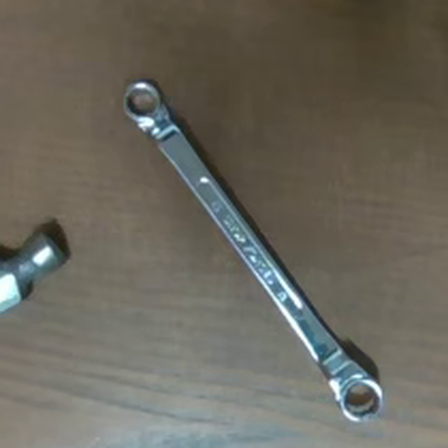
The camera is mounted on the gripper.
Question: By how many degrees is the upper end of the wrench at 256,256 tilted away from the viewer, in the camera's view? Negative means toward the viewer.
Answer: 2

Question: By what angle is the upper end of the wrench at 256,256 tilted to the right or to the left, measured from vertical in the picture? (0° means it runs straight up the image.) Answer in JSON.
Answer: {"direction": "left", "degrees": 36}

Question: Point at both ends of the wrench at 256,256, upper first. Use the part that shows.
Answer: 130,85 and 375,416

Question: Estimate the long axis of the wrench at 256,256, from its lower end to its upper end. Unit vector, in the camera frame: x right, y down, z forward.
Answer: [-0.59, -0.80, 0.10]

